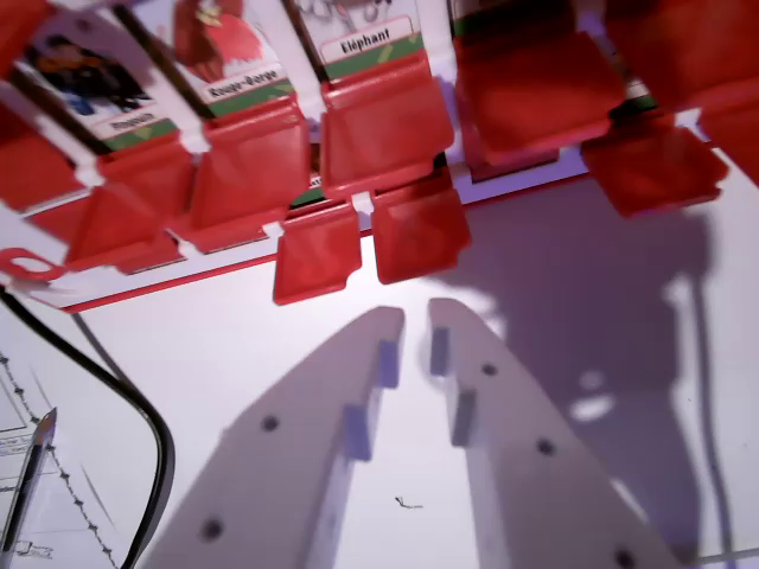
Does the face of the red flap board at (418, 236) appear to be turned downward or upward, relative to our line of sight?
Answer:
Upward.
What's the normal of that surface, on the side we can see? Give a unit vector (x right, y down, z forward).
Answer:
(-0.26, -0.51, -0.82)
